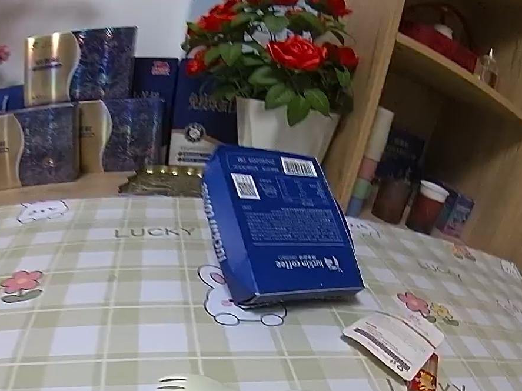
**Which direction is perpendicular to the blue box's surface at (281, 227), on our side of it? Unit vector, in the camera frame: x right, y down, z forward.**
(0.41, -0.59, -0.70)

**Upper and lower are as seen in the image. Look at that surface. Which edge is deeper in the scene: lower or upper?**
the upper edge

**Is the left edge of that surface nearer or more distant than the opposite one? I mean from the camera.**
nearer

